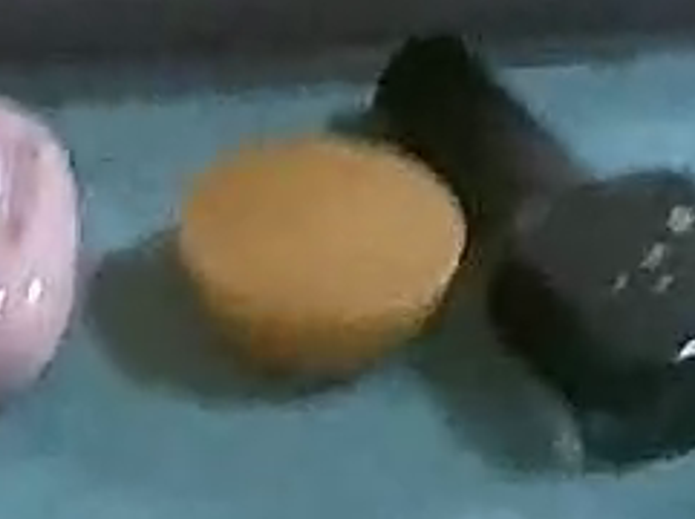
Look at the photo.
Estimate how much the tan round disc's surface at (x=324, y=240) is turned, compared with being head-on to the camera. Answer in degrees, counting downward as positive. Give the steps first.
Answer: Normal (right, down, forward): [0.10, -0.72, -0.69]
Result: -47
